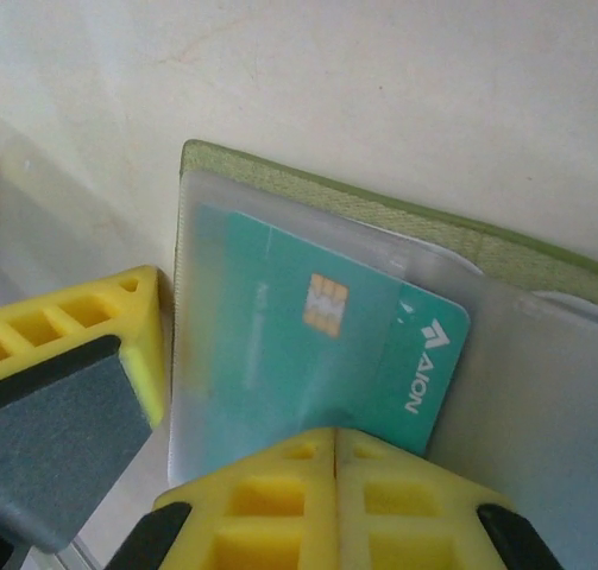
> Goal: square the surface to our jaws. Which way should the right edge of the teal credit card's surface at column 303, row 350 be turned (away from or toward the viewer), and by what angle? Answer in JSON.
{"turn": "away", "degrees": 34}
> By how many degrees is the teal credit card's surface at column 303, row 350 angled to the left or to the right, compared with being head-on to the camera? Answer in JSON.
{"direction": "left", "degrees": 40}
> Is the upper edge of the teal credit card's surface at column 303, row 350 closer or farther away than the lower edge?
Closer
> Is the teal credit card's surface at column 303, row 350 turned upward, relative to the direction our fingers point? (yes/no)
Yes
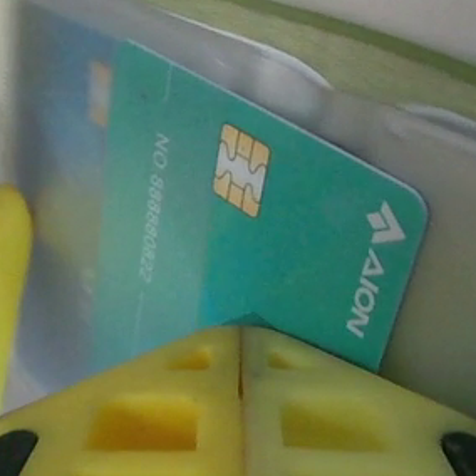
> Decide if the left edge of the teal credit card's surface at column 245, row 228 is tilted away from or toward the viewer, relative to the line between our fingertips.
Away
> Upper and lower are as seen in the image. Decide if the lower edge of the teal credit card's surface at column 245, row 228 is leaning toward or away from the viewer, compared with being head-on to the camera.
Away
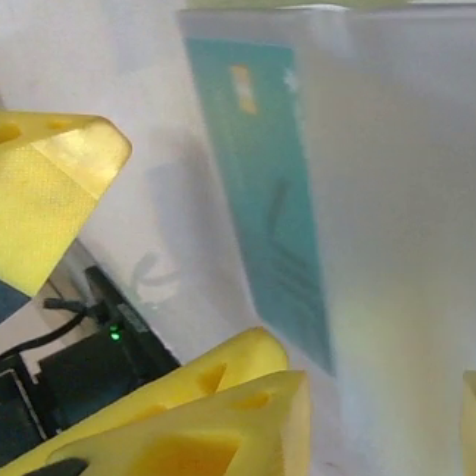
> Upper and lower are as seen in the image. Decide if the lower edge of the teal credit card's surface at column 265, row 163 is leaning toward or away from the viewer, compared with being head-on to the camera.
Away
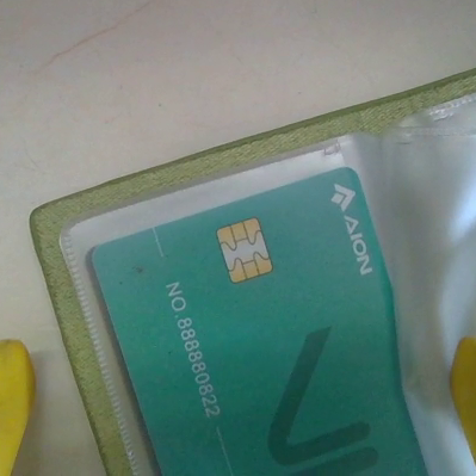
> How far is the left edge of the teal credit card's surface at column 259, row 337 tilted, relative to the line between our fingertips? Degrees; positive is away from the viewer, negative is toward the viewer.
-3
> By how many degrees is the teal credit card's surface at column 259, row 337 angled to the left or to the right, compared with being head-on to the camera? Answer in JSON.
{"direction": "right", "degrees": 6}
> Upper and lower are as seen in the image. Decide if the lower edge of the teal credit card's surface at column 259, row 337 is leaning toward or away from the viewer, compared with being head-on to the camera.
Away
